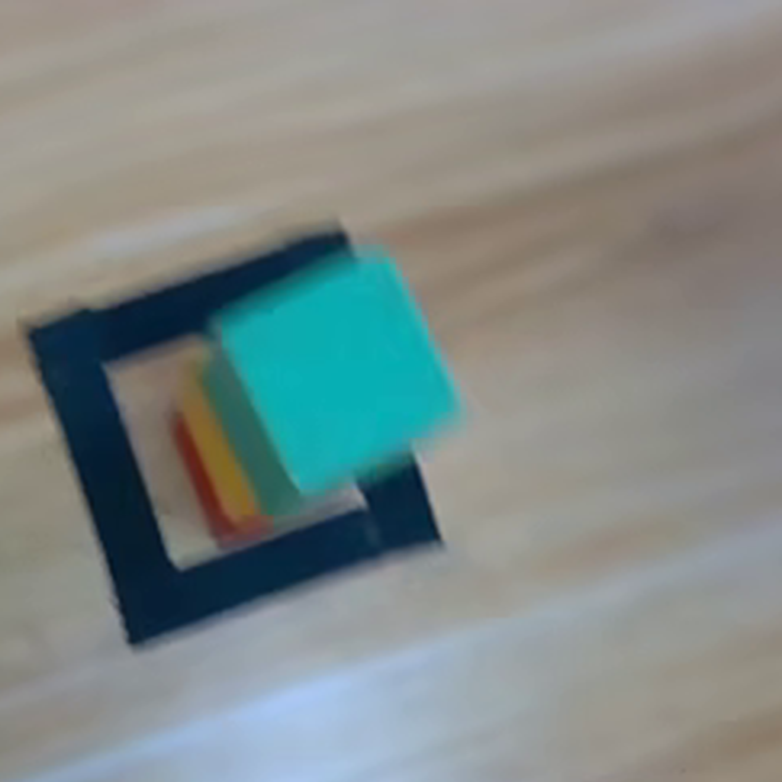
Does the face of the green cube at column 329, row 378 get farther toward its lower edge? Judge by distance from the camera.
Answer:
Nope.
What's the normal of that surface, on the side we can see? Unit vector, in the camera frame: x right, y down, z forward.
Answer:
[0.16, -0.24, -0.96]
